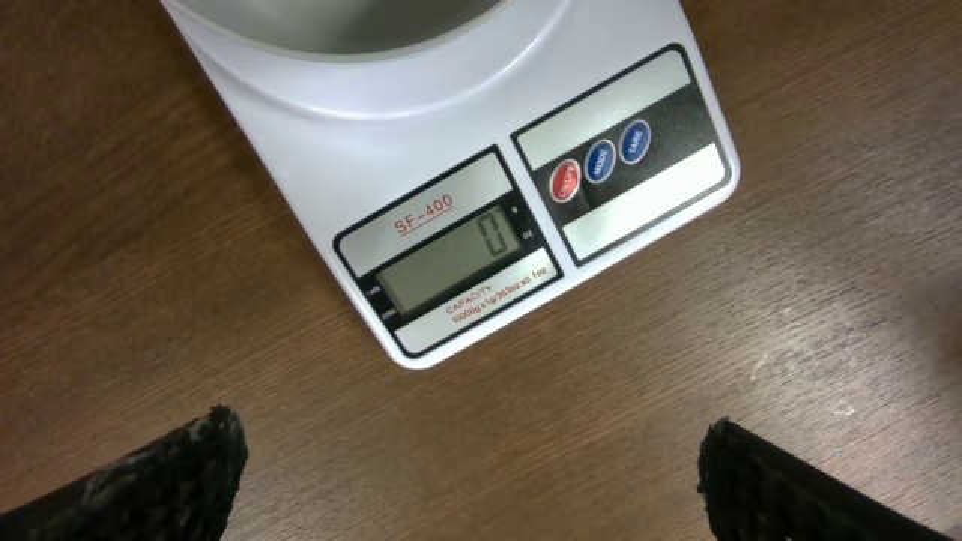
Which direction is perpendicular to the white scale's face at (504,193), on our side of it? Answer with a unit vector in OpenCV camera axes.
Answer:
(0.11, 0.26, -0.96)
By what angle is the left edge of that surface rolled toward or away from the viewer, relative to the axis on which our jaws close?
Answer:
7° toward the viewer
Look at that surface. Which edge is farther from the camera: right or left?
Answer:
the right edge
